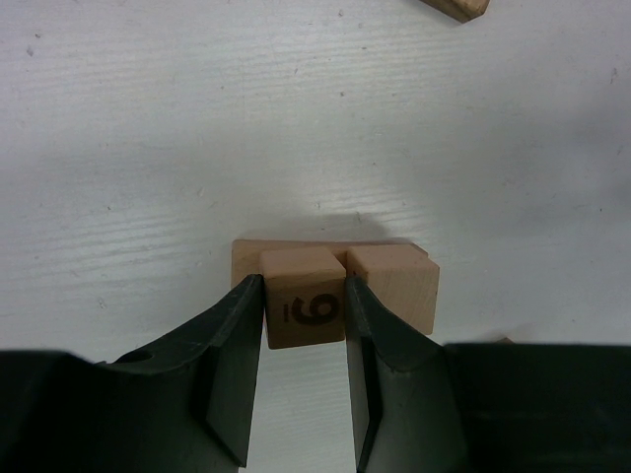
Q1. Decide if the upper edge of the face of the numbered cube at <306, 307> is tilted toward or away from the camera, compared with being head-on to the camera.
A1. toward

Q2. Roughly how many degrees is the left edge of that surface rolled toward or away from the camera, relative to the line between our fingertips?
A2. toward by 12 degrees

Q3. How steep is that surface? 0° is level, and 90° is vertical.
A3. 2 degrees

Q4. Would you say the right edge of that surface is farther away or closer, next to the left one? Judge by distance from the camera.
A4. farther away

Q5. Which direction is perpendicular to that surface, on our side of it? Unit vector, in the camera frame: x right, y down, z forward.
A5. (0.21, 0.24, -0.95)

